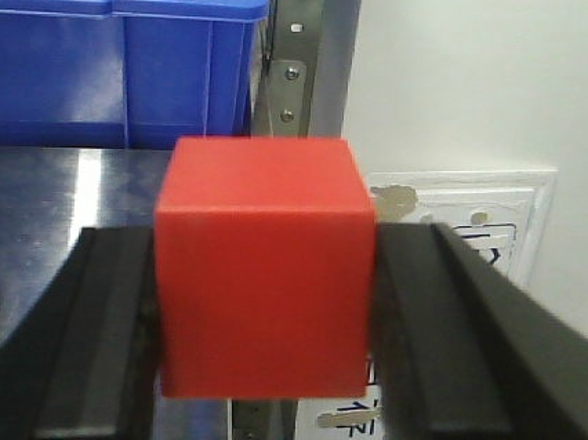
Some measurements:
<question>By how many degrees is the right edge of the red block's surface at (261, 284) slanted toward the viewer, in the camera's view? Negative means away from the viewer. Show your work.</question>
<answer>Normal (right, down, forward): x=0.13, y=0.58, z=-0.80
Result: -7</answer>
